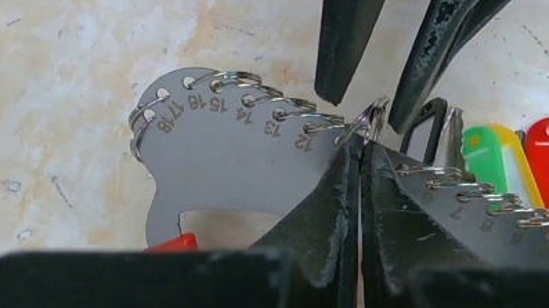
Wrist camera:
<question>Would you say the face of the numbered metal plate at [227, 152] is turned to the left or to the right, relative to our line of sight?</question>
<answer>Left.</answer>
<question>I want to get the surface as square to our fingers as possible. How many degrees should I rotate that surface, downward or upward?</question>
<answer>Turn it 43° down.</answer>
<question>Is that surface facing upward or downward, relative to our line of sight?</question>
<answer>Down.</answer>
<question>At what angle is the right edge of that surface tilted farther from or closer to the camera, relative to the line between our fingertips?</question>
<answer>6° closer.</answer>
